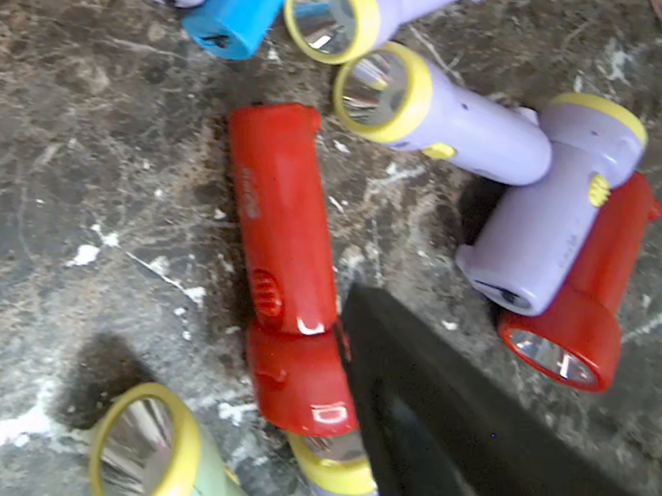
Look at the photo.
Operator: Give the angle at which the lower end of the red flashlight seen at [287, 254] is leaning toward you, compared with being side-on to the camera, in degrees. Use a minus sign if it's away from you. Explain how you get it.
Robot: Ends: lower [304, 436]; upper [272, 105]
Axis, upper to lower (right, down, forward): x=0.04, y=0.97, z=0.22
Result: -14
